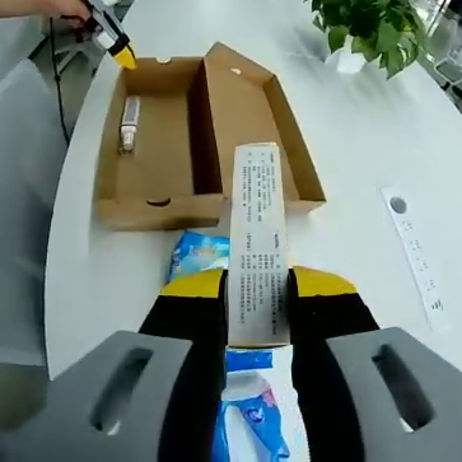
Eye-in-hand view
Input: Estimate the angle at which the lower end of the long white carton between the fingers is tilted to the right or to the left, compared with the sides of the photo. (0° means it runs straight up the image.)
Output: right by 1 deg
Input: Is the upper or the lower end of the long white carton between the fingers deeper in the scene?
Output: upper
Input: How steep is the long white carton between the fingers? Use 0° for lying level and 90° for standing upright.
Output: 0 deg
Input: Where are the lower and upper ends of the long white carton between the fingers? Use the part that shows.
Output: x=258, y=348 and x=256, y=141
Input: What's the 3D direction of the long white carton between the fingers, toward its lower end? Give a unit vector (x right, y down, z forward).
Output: (-0.04, 0.92, -0.39)
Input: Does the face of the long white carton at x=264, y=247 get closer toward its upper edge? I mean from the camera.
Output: no
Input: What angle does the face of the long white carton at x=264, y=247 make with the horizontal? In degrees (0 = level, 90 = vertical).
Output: 14 deg
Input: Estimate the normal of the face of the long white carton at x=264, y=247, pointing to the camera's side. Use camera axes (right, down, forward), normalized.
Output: (-0.12, -0.39, -0.91)
